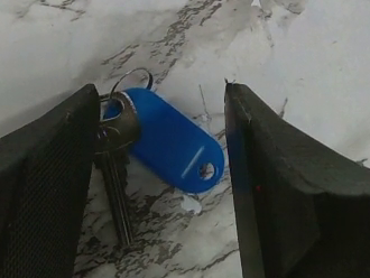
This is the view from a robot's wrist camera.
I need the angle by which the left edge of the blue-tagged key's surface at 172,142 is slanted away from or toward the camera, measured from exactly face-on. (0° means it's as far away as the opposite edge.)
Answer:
15 degrees toward
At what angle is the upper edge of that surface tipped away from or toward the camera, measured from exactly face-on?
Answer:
9 degrees toward
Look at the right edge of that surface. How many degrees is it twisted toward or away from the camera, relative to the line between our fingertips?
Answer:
16 degrees away
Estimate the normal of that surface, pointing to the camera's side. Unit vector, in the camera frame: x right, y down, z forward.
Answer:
[0.29, 0.14, -0.95]
